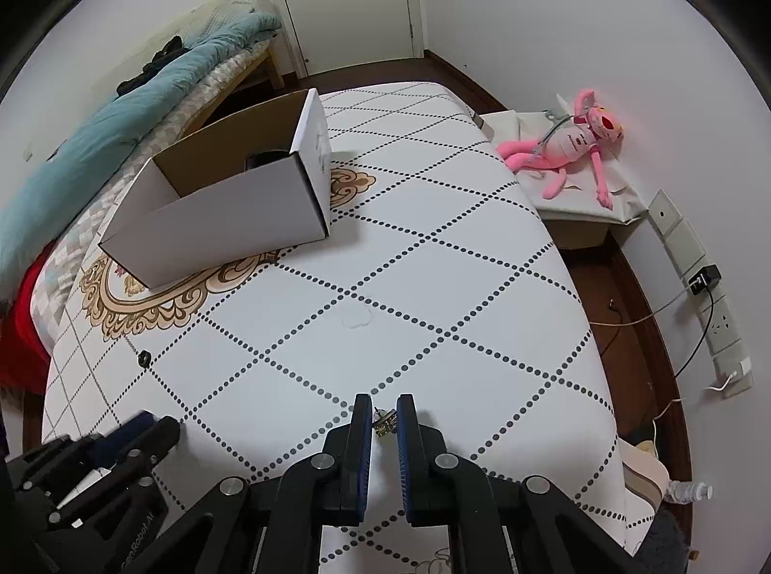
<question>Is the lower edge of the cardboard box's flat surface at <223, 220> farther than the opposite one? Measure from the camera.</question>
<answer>Yes.</answer>
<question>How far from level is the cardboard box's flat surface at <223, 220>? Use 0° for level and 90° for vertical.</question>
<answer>90 degrees.</answer>
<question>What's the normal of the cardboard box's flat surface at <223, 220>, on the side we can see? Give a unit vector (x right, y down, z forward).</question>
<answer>x=0.12, y=0.84, z=-0.53</answer>
